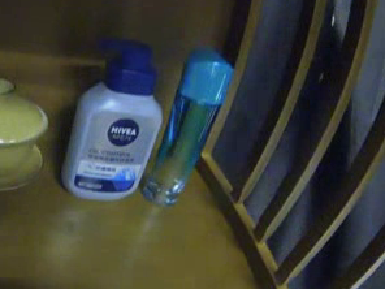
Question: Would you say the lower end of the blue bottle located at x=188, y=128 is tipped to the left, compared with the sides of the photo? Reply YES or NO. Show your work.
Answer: Ends: lower x=155, y=204; upper x=213, y=51
Result: YES

